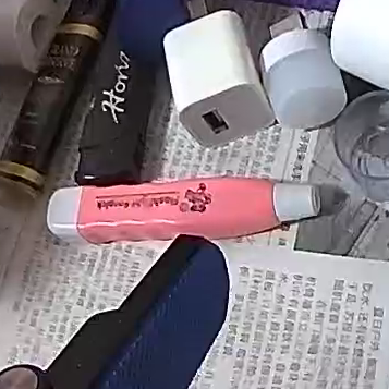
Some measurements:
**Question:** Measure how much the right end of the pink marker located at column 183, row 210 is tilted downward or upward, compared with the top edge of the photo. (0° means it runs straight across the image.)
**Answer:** 4 deg up

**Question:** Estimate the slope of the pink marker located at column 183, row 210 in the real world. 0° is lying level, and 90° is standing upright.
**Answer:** 1 deg

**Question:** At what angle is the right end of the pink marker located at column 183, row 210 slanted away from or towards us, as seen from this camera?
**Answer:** 26 deg towards

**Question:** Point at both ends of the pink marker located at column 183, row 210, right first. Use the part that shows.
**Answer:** column 321, row 199 and column 47, row 218

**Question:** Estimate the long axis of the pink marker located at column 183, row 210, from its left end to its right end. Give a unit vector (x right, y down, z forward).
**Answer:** [0.91, -0.09, -0.40]

